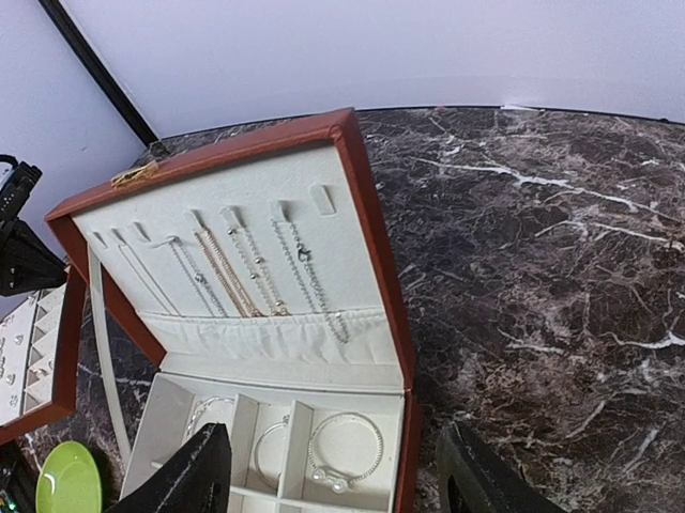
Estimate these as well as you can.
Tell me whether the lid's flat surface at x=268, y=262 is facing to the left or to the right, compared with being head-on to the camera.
To the left.
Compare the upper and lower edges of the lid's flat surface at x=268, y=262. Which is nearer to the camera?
The upper edge.
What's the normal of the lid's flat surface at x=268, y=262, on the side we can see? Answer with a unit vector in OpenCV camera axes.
x=-0.22, y=0.60, z=-0.77
